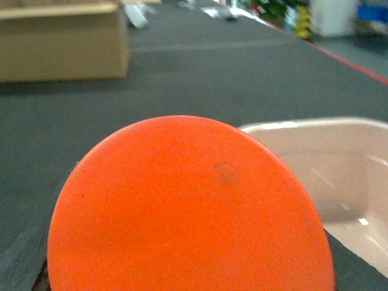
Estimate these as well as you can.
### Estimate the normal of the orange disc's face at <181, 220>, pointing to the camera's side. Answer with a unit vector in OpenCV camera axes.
[0.10, -0.08, -0.99]

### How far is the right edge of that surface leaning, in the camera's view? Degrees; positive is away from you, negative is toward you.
4

